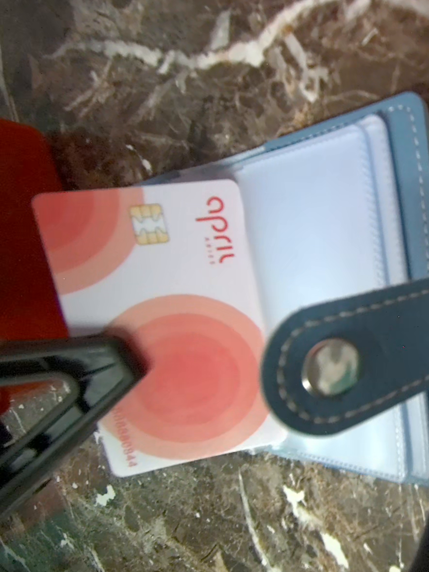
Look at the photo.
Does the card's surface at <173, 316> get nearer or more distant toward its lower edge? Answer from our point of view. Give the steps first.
Normal (right, down, forward): [-0.41, 0.12, -0.91]
Result: More distant
